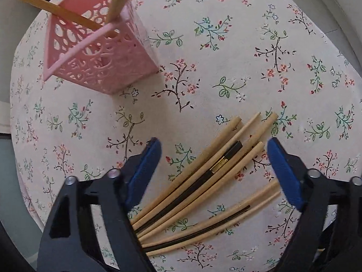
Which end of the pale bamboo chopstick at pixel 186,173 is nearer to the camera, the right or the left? The right end.
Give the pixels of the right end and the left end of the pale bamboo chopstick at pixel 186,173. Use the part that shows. 240,118 and 131,223
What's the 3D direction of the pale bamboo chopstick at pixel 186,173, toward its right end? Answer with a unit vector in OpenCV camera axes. (0.69, -0.71, -0.13)
